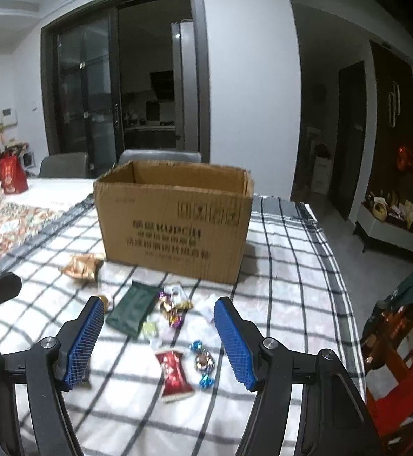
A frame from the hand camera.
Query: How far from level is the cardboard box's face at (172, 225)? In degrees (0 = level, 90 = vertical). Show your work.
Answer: Normal (right, down, forward): x=-0.16, y=0.50, z=-0.85
Up: x=0.06, y=-0.86, z=-0.50
Result: 89 deg
